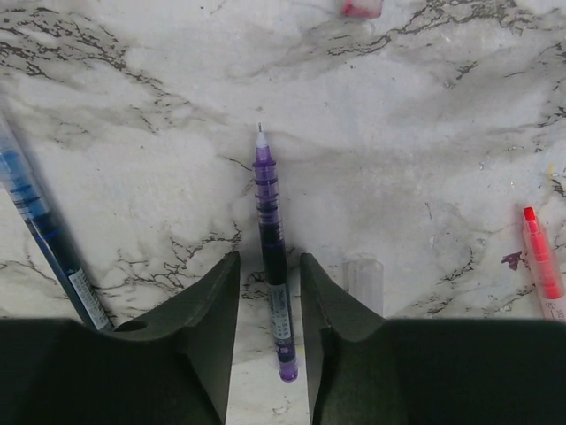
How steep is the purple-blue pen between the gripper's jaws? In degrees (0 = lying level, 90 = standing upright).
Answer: 1°
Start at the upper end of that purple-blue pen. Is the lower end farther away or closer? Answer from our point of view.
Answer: farther away
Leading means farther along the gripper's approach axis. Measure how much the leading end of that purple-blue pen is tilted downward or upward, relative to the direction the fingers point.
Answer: 62° up
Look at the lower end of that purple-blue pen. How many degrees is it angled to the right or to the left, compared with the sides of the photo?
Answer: 7° right
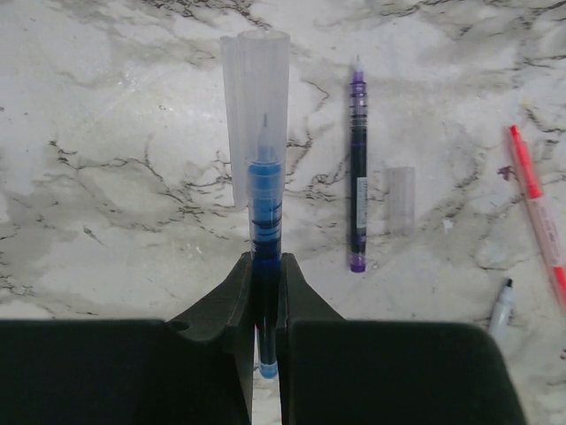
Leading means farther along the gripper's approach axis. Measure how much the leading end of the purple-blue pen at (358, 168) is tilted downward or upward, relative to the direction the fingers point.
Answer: 52° up
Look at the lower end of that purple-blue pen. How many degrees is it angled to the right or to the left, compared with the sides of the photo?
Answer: 0°
